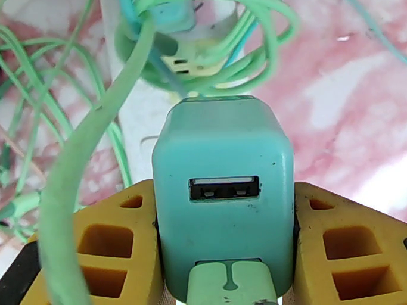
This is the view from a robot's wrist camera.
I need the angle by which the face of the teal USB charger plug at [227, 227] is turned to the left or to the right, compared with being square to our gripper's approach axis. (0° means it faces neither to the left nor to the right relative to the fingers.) 0°
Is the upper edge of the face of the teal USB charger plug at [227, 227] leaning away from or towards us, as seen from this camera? Towards
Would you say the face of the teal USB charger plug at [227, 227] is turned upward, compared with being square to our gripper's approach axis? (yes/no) Yes
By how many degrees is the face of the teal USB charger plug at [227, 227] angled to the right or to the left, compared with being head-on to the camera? Right by 3°
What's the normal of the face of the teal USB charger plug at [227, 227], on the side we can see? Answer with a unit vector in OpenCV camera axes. x=-0.01, y=0.28, z=-0.96
